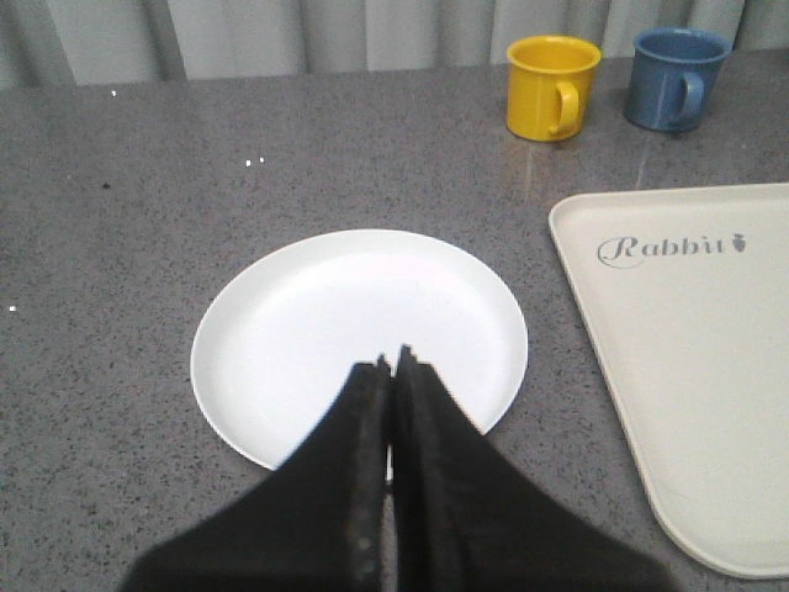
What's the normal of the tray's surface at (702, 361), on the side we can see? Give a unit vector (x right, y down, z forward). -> (-0.06, -0.72, -0.69)
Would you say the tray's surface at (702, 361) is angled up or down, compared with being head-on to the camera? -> up
